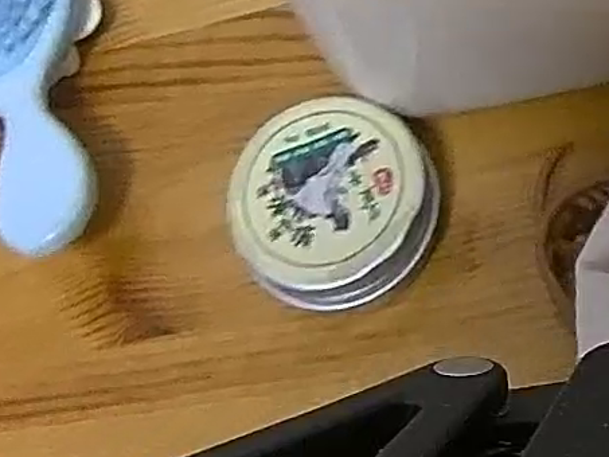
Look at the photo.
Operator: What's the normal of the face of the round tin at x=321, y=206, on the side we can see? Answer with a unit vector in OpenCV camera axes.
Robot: [-0.31, -0.41, -0.86]
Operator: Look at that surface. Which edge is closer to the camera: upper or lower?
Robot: The lower edge
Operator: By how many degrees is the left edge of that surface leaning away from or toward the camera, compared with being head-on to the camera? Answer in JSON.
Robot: {"direction": "away", "degrees": 19}
